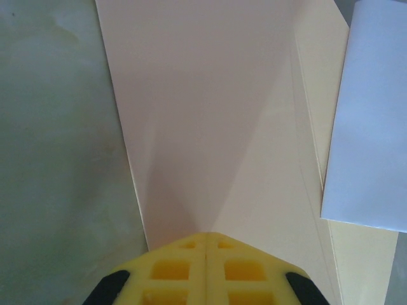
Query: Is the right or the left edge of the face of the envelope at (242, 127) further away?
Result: The right edge
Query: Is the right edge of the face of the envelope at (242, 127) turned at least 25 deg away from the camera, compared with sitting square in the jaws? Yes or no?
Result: Yes
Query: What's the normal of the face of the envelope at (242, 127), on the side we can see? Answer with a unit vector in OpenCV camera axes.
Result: (0.56, -0.06, -0.82)
